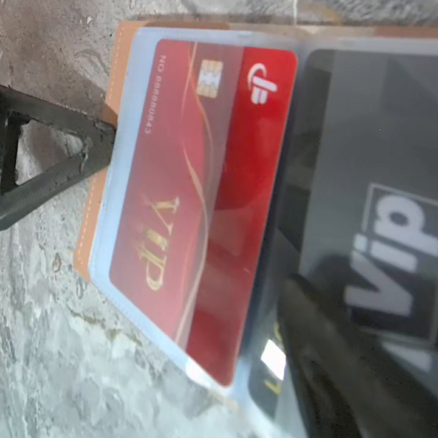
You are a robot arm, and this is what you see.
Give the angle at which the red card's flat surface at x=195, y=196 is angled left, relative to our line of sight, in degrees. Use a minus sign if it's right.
41
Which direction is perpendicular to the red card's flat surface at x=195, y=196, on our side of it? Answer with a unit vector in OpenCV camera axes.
x=-0.62, y=0.02, z=-0.78
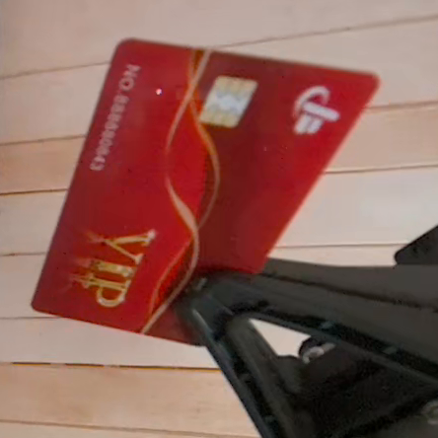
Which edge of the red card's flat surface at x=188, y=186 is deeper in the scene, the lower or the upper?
Lower
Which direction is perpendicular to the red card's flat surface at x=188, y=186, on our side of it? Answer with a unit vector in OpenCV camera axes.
x=0.13, y=0.61, z=-0.78
